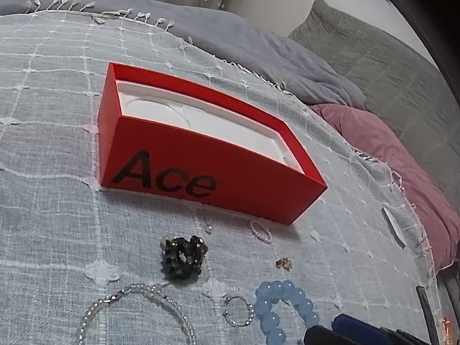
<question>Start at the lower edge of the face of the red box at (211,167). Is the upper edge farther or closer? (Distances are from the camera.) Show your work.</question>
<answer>Normal (right, down, forward): [0.28, 0.67, -0.68]
Result: closer</answer>
